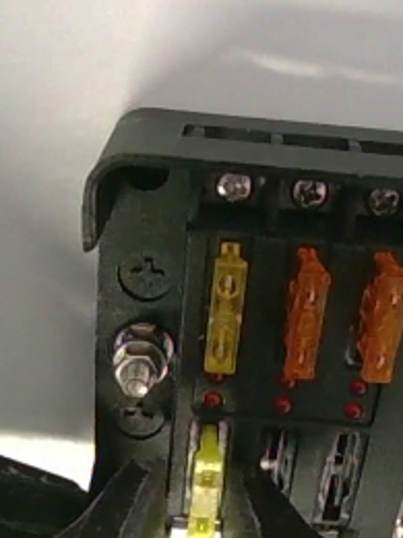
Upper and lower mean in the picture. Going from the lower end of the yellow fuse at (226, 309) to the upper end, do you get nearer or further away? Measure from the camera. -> Nearer.
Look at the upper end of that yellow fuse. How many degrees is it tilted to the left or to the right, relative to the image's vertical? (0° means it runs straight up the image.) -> Right by 6°.
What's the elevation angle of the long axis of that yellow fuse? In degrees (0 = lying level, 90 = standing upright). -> 4°.
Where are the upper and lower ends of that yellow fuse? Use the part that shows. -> (233, 242) and (219, 374)
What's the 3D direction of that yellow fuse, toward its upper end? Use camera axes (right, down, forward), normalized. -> [0.09, -0.94, -0.32]
